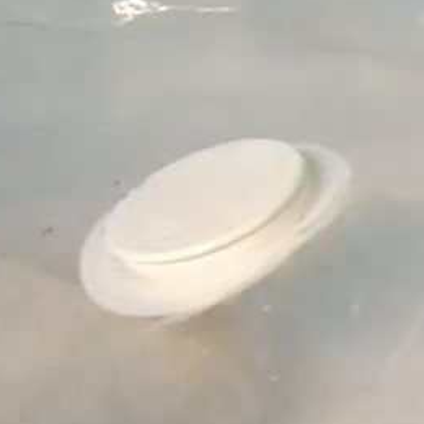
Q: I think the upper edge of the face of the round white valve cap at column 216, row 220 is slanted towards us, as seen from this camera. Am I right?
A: no
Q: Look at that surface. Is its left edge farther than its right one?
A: yes
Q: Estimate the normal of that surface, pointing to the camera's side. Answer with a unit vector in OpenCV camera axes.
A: [-0.43, -0.73, -0.53]
